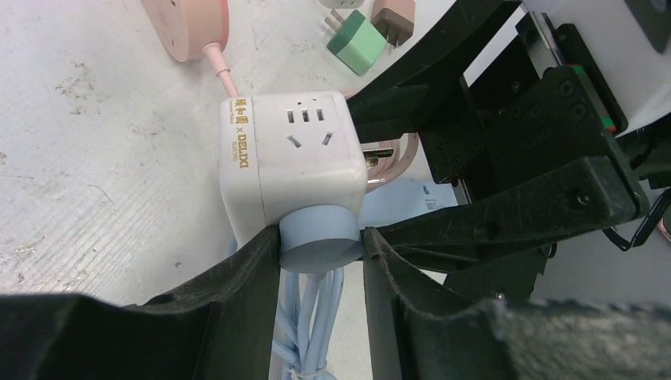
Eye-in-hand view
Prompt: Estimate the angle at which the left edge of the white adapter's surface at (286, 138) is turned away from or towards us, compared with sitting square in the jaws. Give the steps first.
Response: Normal (right, down, forward): [0.09, -0.52, -0.85]
Line between the fingertips: [1.00, 0.01, -0.01]
Result: Towards by 5°.

